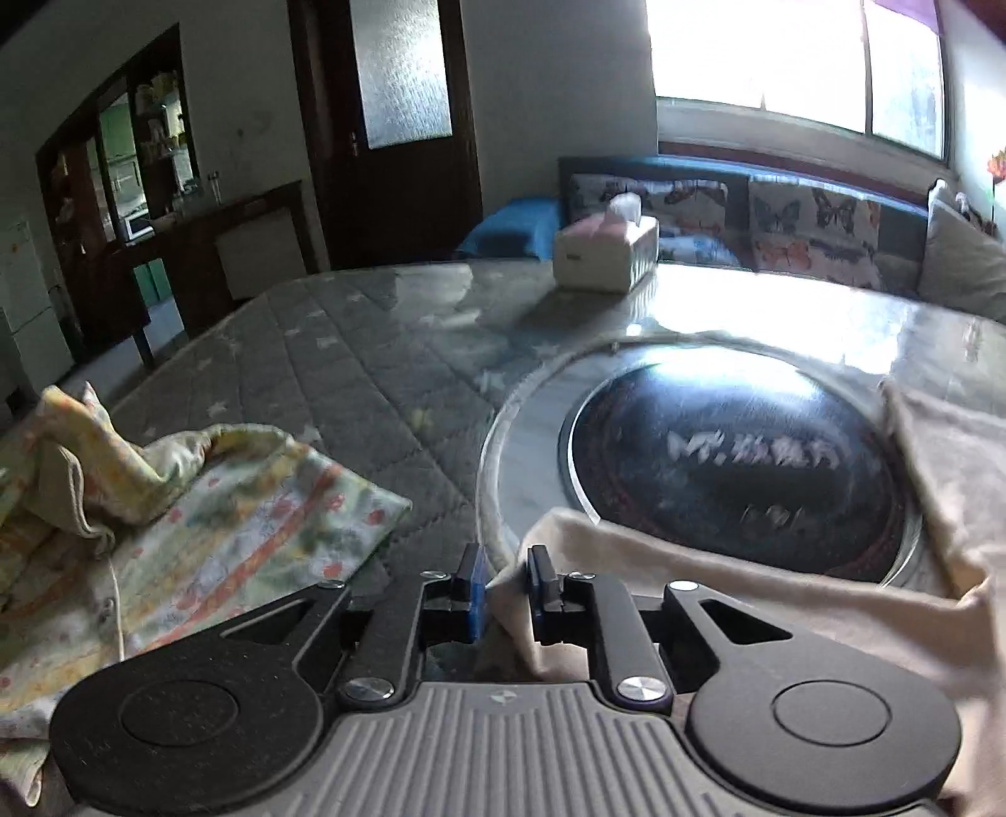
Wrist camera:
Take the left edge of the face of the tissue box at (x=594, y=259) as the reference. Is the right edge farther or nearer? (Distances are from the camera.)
nearer
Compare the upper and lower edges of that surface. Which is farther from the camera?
the lower edge
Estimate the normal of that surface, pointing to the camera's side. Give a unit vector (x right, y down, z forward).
[-0.47, 0.44, -0.77]
